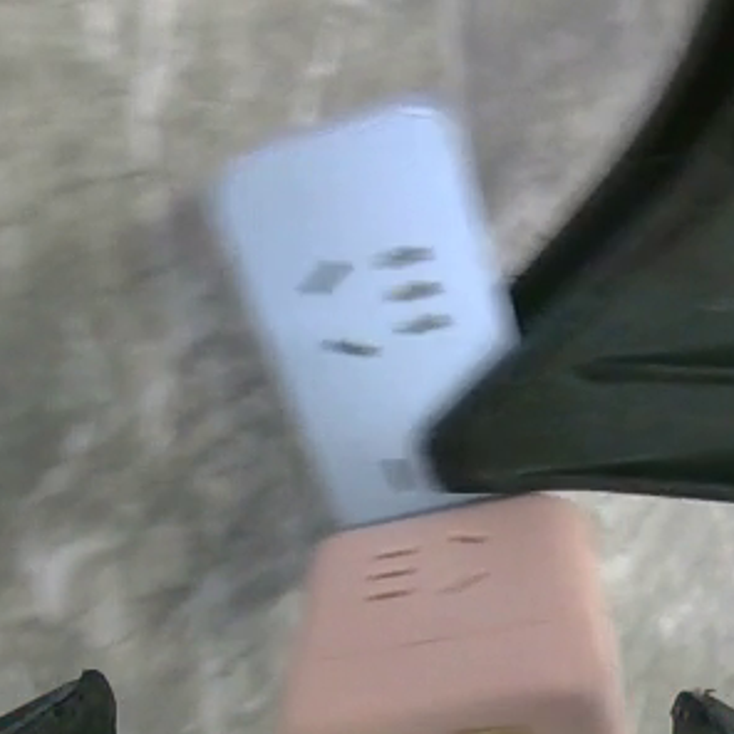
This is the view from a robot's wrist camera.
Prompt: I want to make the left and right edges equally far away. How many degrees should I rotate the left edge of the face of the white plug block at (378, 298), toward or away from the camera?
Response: turn it 1° toward the camera

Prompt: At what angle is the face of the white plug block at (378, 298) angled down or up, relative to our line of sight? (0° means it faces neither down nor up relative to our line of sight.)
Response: 15° down

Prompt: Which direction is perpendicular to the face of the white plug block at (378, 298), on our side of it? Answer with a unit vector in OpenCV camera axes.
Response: (-0.03, 0.32, -0.95)

